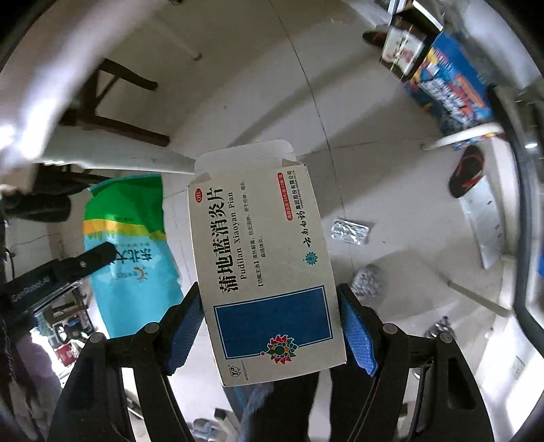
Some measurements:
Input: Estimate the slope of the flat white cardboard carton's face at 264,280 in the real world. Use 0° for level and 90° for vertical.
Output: 22°
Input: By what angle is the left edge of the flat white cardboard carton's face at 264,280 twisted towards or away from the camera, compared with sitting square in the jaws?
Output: 0°
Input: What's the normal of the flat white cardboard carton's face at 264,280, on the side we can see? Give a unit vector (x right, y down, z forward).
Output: (0.01, -0.22, -0.98)
